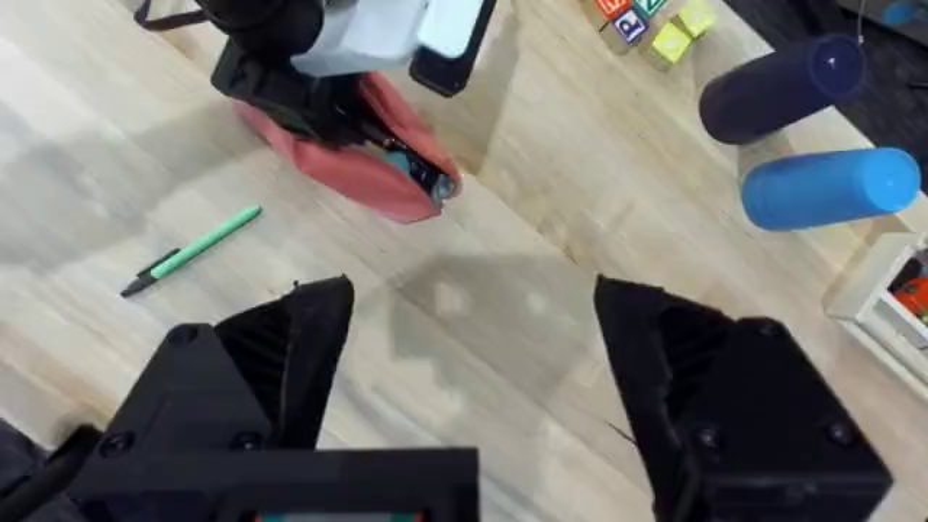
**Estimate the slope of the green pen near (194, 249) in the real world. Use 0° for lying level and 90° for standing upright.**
1°

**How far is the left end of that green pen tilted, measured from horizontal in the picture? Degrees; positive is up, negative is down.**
-32

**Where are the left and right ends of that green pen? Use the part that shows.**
(121, 295) and (260, 207)

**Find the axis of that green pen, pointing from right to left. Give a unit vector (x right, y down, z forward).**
x=-0.83, y=0.55, z=-0.08

